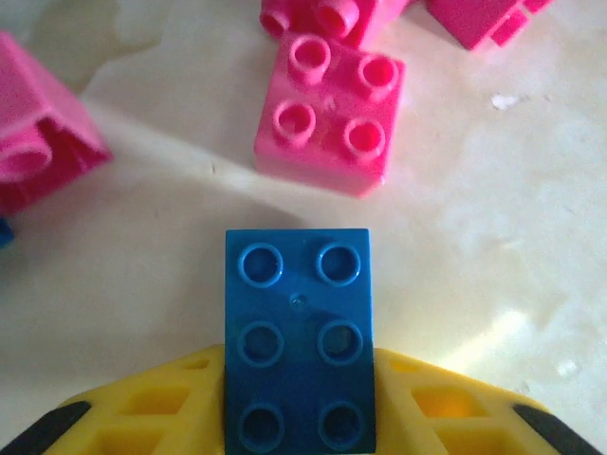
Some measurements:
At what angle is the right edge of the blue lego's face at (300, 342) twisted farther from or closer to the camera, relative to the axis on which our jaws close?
farther from the camera by 2°

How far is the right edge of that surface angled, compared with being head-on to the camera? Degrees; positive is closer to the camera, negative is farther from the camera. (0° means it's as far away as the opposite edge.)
-2

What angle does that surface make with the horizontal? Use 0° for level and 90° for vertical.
3°

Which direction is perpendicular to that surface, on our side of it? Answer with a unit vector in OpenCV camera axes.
[0.04, -0.12, -0.99]

